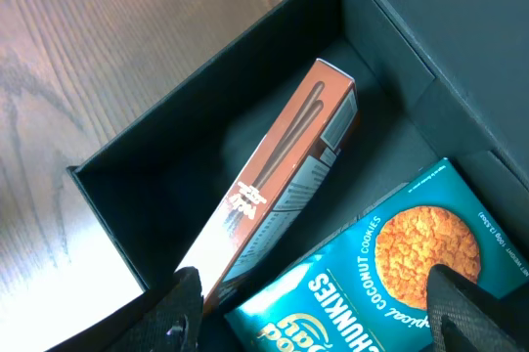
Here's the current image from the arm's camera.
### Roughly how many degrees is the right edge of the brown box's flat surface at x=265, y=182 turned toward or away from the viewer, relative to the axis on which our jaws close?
Toward the viewer by 11 degrees.

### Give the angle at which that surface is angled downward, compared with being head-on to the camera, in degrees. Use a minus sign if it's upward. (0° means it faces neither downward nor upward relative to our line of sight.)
-2

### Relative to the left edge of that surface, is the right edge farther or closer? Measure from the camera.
Closer.

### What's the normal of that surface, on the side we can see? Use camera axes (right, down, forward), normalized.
x=-0.33, y=-0.05, z=-0.94

